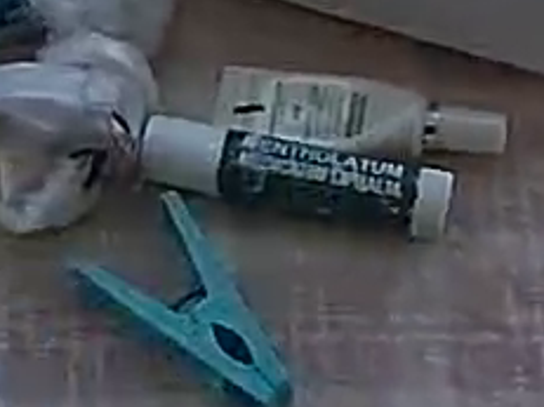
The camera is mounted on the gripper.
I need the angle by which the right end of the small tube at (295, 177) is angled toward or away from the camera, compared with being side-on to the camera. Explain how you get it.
Ends: right (450, 206); left (141, 146)
Axis, left to right (right, down, forward): (0.98, 0.19, -0.11)
Result: 5° toward the camera
